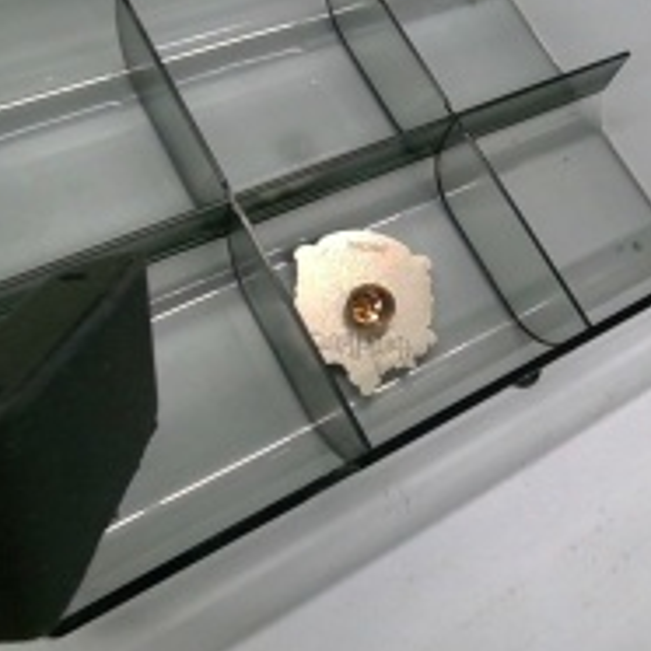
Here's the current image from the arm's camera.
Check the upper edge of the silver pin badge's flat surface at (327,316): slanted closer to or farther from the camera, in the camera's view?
Farther from the camera

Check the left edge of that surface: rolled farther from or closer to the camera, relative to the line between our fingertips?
Closer to the camera

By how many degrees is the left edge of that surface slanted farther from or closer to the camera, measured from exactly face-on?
Closer to the camera by 12 degrees

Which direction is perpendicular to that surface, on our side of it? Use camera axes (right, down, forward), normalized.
(0.20, -0.29, -0.94)

